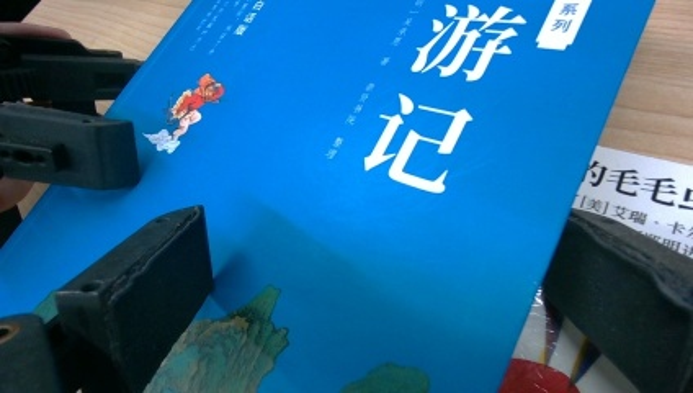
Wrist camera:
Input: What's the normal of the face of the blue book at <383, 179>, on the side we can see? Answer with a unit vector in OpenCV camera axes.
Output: (-0.35, -0.40, -0.85)
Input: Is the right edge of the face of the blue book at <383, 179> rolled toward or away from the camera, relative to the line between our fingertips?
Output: Toward
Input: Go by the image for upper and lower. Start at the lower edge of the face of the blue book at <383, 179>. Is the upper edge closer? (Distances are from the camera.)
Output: No
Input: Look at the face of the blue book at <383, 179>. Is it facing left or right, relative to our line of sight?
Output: Left
